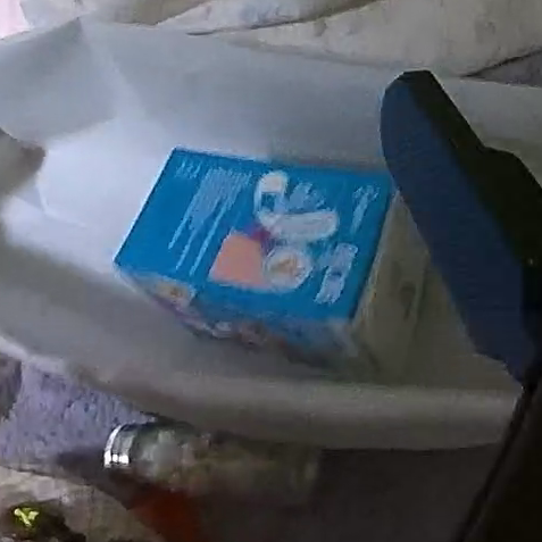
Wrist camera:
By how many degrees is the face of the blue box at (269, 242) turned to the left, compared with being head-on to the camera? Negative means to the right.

21

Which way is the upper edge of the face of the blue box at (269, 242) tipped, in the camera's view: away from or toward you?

Away from me

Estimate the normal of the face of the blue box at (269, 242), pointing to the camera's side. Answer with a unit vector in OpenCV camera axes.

(-0.32, -0.38, -0.87)

